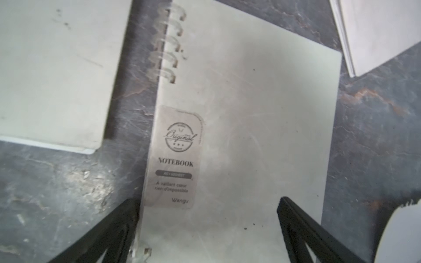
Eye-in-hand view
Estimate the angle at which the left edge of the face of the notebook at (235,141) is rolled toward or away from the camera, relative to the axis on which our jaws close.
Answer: 15° toward
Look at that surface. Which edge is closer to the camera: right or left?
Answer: left
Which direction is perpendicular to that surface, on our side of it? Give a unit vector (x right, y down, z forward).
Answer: [0.28, 0.03, -0.96]
